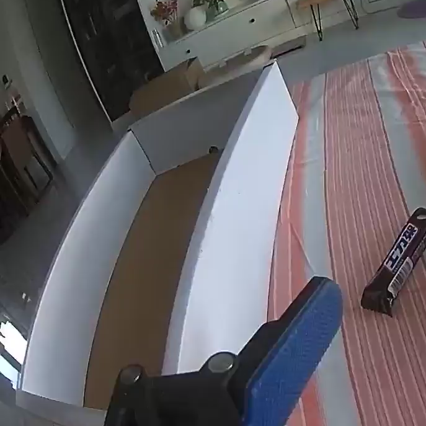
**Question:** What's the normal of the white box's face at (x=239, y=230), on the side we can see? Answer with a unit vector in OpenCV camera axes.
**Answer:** x=0.81, y=-0.23, z=-0.54

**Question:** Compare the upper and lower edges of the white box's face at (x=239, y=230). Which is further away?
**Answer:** upper

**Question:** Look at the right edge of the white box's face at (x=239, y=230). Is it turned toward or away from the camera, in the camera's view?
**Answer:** away

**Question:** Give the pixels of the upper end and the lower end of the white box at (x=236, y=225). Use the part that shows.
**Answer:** (x=291, y=70) and (x=211, y=387)

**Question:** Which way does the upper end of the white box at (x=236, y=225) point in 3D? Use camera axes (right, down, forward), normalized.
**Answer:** x=0.27, y=-0.68, z=0.68

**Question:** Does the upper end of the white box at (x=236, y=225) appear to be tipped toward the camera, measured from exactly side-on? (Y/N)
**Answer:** N

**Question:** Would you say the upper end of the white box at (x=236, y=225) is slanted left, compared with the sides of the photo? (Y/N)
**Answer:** N

